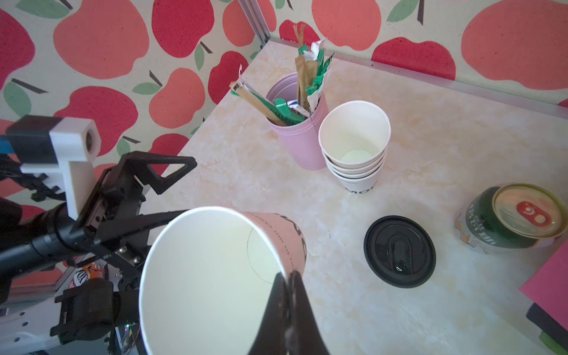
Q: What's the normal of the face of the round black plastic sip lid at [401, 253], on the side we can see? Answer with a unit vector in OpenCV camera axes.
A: (-0.47, -0.21, -0.86)
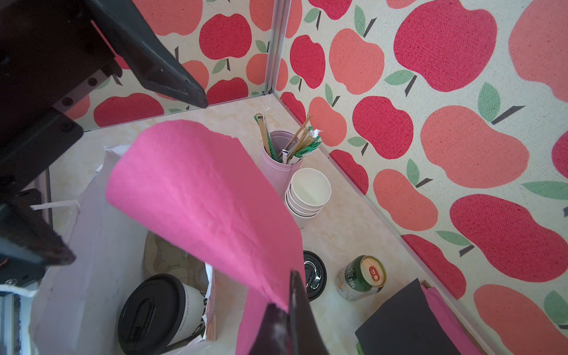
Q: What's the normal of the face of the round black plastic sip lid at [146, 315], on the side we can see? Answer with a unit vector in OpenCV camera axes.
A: (-0.09, -0.61, -0.79)
